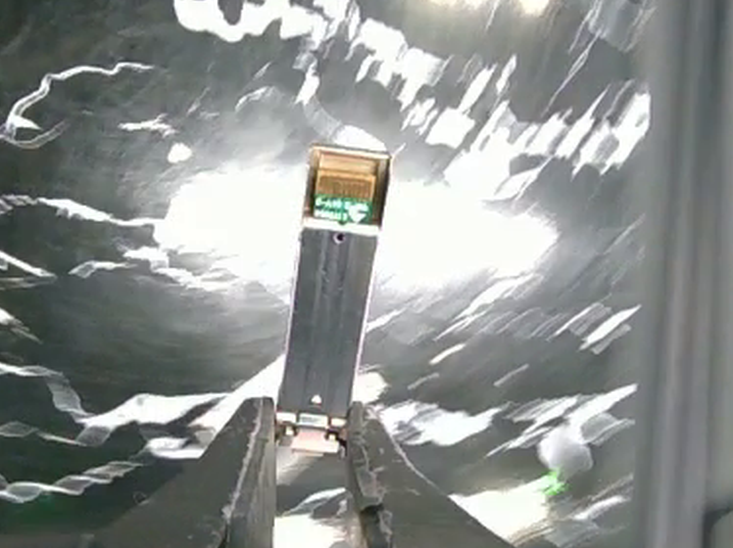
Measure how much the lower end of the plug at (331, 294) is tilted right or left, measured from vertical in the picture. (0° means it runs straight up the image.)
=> 10° left
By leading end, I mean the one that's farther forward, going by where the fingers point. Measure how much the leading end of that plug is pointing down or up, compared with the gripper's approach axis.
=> 73° up
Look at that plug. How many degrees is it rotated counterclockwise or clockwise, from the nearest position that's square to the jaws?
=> 8° clockwise
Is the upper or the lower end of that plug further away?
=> The lower end
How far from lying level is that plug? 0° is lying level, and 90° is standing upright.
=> 34°
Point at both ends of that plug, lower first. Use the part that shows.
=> (306, 438) and (355, 147)
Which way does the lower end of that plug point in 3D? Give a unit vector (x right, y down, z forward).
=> x=-0.17, y=0.87, z=0.46
